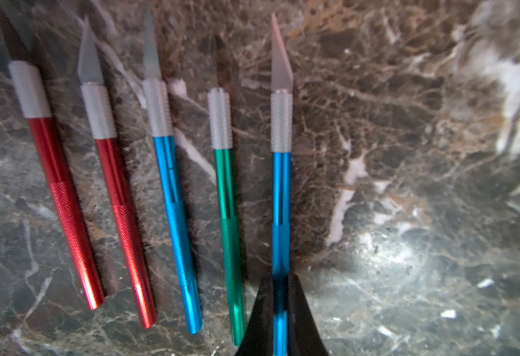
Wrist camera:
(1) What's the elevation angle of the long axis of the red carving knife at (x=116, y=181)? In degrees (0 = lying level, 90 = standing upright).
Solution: 0 degrees.
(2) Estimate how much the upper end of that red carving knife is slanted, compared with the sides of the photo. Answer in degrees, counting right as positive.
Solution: -13
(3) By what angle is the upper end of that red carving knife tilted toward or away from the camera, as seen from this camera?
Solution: Toward by 14 degrees.
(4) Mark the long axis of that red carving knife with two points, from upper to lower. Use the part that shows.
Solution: (x=77, y=15) and (x=151, y=326)
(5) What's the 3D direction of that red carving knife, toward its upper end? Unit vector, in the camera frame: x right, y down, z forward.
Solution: x=-0.07, y=-0.96, z=-0.26
